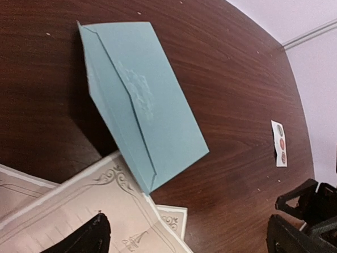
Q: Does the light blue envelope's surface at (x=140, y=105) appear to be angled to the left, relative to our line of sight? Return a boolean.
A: false
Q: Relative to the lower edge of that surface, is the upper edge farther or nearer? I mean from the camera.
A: farther
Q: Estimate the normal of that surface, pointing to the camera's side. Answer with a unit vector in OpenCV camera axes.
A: x=0.55, y=-0.23, z=-0.80
